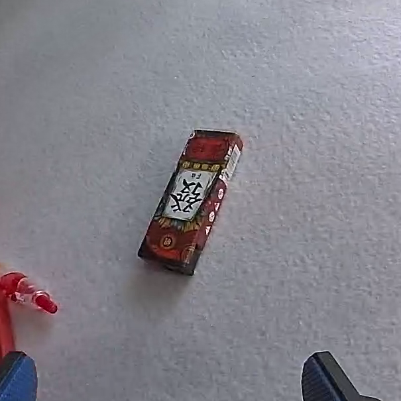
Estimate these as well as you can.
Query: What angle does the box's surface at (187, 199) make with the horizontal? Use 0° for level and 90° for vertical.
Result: 1 deg
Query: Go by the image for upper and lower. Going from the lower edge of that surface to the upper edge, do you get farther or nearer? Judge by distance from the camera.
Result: Farther
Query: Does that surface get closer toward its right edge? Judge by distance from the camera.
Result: Yes
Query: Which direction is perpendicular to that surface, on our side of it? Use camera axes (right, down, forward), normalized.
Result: (-0.36, -0.47, -0.81)
